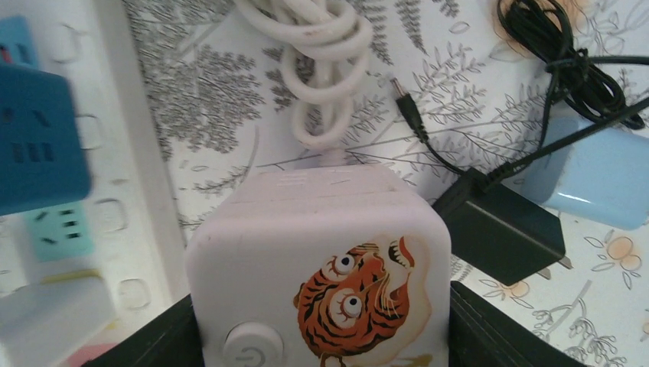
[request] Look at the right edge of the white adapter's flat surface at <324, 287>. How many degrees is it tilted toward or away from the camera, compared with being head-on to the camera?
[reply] Away from the camera by 1 degree
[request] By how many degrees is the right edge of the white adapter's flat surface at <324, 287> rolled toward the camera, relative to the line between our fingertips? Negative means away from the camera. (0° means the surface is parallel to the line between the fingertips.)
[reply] -3
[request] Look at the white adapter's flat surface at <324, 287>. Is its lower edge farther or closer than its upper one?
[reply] Farther
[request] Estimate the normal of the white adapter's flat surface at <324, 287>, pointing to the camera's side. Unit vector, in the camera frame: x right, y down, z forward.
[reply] x=0.01, y=0.13, z=-0.99
